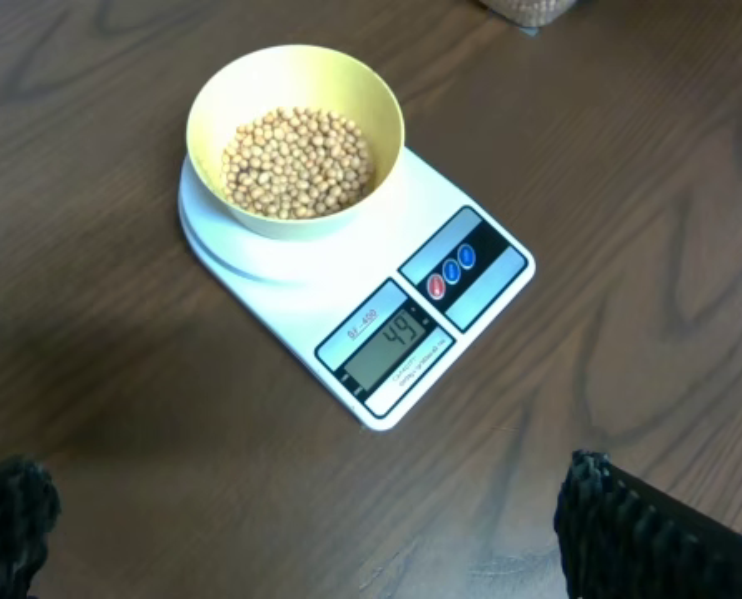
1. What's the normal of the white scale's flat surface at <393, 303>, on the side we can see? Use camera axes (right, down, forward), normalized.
(0.17, -0.31, -0.94)
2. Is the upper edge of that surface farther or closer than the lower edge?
Farther.
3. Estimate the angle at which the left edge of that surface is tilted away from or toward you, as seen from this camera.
13° toward.
